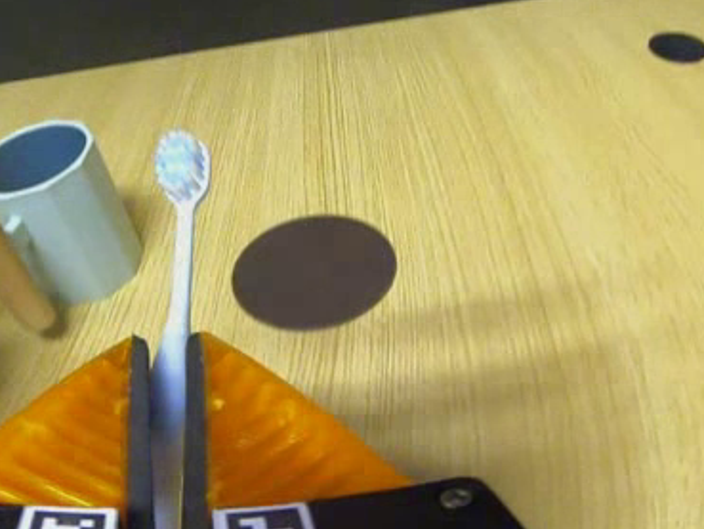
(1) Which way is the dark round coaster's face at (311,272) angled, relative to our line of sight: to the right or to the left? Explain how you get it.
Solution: Normal (right, down, forward): (-0.10, -0.63, -0.77)
Result: To the left.
